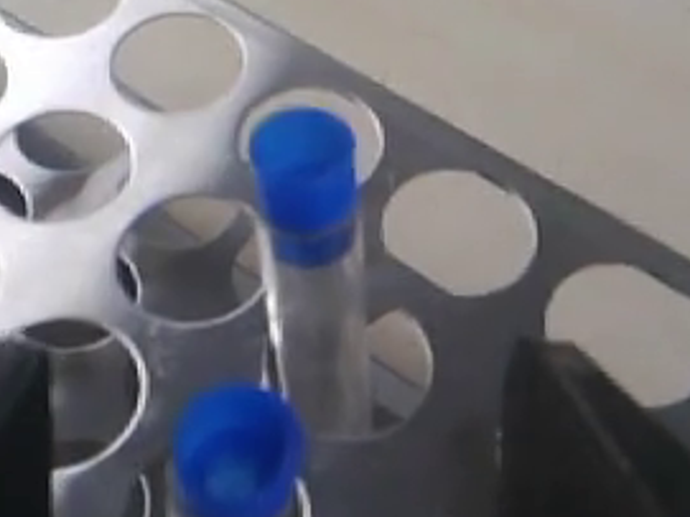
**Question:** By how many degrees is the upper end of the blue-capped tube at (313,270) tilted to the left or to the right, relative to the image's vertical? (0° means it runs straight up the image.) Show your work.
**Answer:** Ends: upper (301,108); lower (327,439)
Result: to the left by 5°

